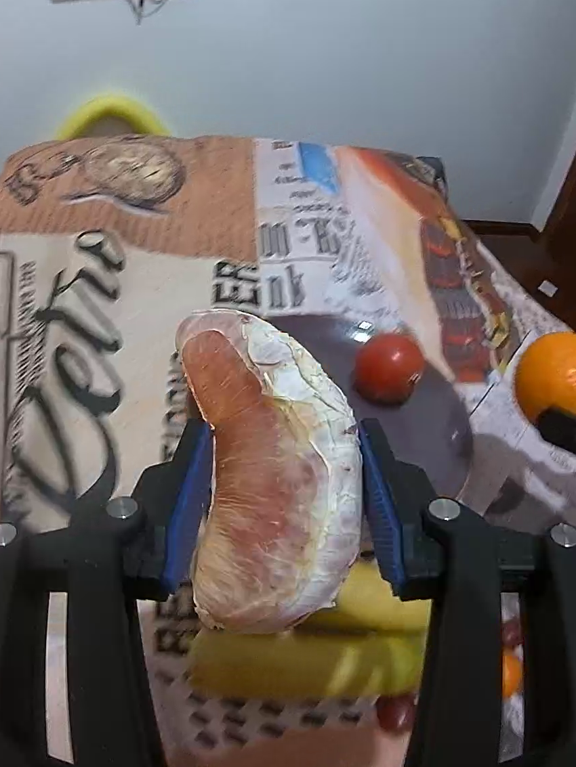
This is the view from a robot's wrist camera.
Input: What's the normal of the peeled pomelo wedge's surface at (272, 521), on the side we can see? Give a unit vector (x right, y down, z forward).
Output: [-0.46, -0.25, -0.85]
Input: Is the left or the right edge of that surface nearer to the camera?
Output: Right
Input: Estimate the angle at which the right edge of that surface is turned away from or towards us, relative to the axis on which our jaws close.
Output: Towards by 28°
